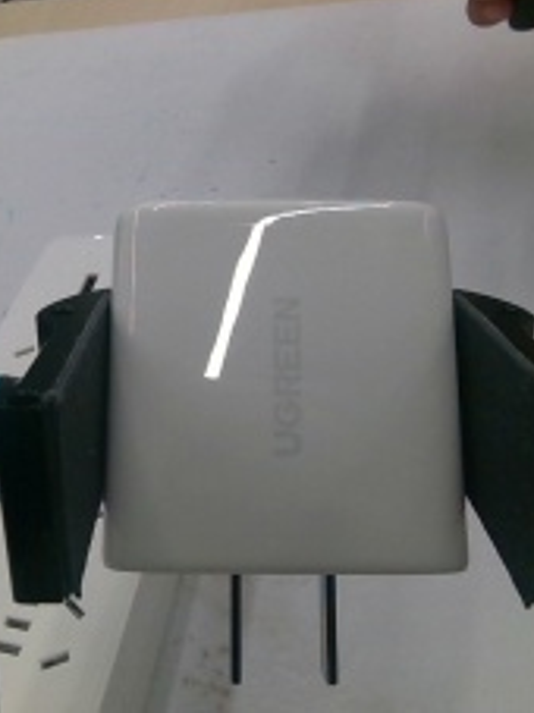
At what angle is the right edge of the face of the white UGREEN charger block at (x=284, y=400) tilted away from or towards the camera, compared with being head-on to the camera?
3 degrees away from the camera
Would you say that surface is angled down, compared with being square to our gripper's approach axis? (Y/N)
N
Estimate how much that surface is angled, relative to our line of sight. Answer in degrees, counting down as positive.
-4
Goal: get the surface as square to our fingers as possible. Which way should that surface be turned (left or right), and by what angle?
turn it 3 degrees right
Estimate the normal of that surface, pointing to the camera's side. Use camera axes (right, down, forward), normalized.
[0.02, -0.13, -0.99]
